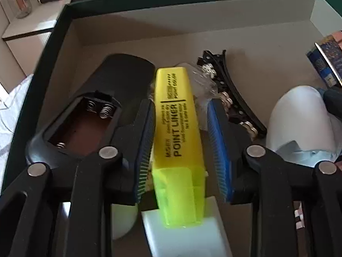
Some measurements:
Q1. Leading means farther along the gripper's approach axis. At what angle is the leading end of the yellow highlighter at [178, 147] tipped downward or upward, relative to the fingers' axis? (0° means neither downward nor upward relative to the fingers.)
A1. upward by 23 degrees

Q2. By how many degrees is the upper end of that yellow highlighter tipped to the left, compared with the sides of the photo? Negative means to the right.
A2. 4

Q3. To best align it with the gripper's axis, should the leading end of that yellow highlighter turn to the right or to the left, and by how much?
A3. turn it to the right by 3 degrees

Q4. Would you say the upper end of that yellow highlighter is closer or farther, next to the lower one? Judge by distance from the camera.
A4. farther

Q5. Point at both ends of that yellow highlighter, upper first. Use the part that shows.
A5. [173, 67] and [183, 227]

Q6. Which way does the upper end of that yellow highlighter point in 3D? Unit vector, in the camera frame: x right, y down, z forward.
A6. (-0.04, -0.85, 0.52)

